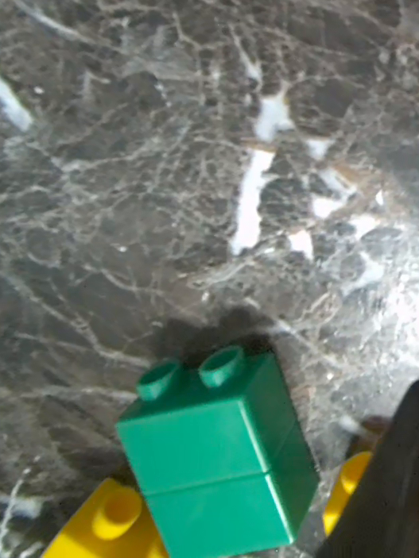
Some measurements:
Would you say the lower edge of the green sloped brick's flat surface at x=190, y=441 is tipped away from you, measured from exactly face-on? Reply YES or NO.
YES

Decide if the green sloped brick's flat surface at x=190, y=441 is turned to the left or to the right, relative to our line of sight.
Left

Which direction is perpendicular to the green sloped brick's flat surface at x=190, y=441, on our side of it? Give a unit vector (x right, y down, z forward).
(-0.48, 0.44, -0.76)

